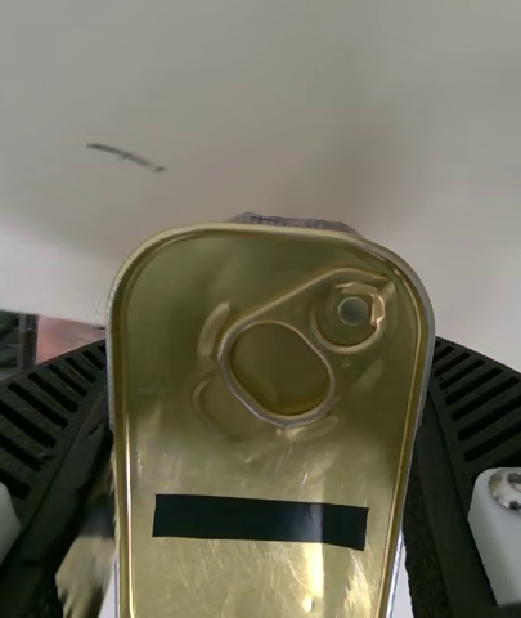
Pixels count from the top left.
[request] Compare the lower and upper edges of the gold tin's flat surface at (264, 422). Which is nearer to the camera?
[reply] Upper
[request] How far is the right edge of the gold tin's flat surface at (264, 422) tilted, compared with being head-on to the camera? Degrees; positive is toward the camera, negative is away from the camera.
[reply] 3
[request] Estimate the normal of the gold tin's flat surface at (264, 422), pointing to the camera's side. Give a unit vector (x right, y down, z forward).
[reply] [-0.06, 0.17, -0.98]
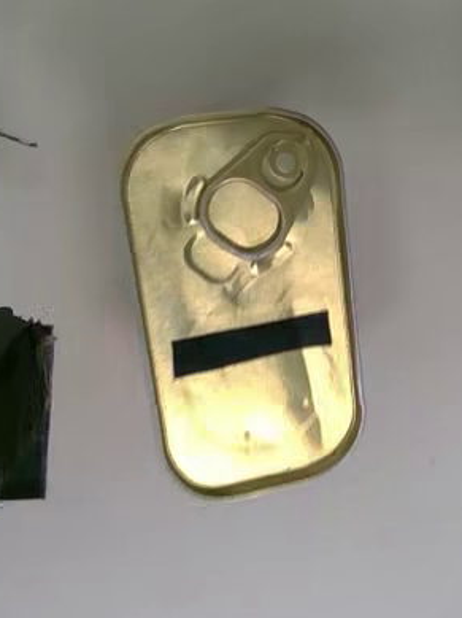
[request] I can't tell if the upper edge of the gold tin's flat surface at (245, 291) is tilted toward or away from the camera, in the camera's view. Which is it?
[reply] Toward
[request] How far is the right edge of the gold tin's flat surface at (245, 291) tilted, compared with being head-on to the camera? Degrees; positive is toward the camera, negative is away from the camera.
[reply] -3
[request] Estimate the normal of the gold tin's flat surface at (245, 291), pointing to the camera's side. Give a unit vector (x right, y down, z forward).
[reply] [0.03, 0.28, -0.96]
